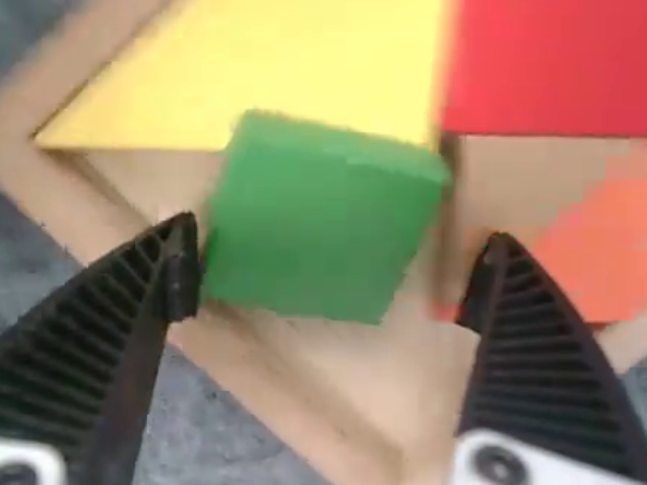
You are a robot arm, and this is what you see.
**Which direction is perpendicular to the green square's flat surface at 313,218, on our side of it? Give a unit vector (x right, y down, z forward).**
(0.11, 0.54, -0.83)

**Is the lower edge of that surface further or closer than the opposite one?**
further

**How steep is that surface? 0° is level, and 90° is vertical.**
8°

